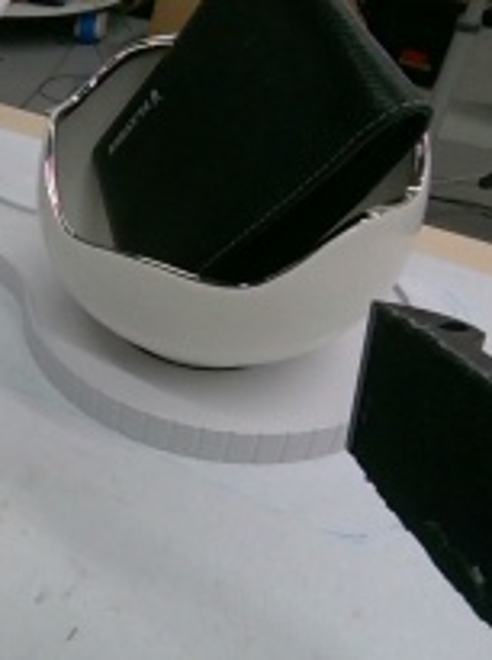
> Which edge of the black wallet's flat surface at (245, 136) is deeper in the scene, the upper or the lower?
the upper edge
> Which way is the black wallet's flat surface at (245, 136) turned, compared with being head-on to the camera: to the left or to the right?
to the left
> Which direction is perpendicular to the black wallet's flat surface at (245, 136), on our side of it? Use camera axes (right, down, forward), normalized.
[-0.65, -0.23, -0.73]
